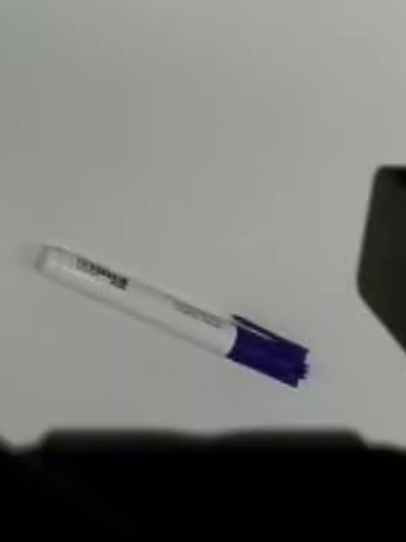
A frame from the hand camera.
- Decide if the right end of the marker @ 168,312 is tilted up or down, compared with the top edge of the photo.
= down
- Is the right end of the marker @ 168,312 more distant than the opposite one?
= yes
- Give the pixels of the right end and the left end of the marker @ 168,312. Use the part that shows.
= 307,373 and 40,256
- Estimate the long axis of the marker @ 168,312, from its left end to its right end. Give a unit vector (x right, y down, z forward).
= x=0.85, y=0.37, z=0.37
